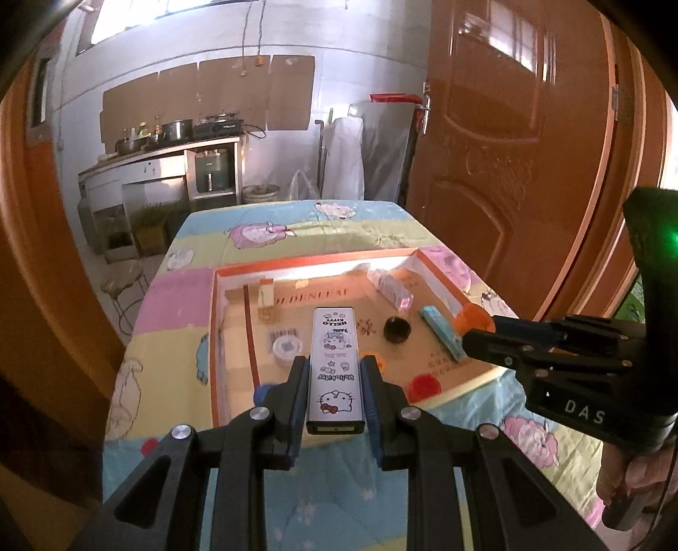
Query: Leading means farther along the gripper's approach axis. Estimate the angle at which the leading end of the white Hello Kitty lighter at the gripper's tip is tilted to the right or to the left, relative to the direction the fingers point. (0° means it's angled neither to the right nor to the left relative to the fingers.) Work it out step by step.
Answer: Ends: upper 332,307; lower 335,434
Axis, lower to upper (right, down, forward): [-0.04, -0.70, 0.71]
Fingers: [-0.02, -0.19, 0.98]
Result: 2 degrees to the left
